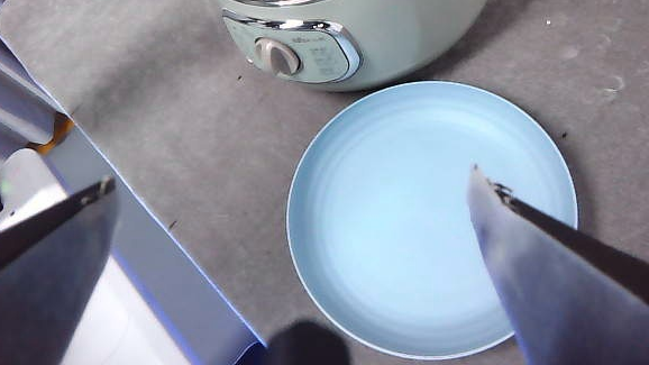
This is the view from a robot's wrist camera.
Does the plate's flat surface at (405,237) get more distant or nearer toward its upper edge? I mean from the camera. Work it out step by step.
Normal (right, down, forward): x=-0.31, y=-0.39, z=-0.87
Result: More distant.

